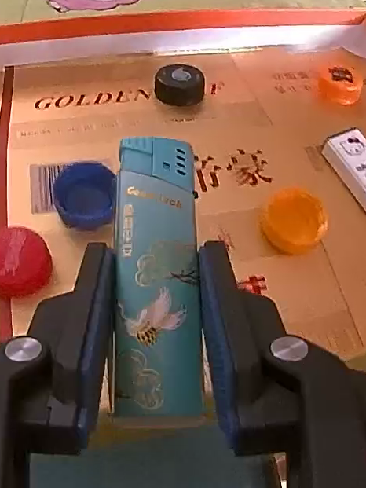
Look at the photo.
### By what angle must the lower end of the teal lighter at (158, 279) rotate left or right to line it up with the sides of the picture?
0 degrees

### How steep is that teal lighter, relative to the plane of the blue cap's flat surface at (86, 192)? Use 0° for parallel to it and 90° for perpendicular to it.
10 degrees

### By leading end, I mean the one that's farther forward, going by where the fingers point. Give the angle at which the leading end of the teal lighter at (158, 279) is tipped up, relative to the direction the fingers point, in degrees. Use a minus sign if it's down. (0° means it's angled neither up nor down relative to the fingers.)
35

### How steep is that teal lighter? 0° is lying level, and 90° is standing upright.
5 degrees

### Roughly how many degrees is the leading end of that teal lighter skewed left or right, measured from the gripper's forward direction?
0 degrees

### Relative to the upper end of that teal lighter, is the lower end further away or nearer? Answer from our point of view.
nearer

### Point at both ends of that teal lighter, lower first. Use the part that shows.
(158, 420) and (157, 136)

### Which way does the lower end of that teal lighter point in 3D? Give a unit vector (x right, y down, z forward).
(0.03, 0.89, -0.45)

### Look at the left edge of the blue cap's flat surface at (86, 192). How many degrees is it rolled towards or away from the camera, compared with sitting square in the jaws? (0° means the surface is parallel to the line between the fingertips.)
towards by 7 degrees

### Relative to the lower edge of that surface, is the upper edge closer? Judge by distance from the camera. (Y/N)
N

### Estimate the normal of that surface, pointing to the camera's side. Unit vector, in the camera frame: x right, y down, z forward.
(0.18, -0.28, -0.94)

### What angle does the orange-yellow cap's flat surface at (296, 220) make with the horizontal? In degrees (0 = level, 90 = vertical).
11 degrees

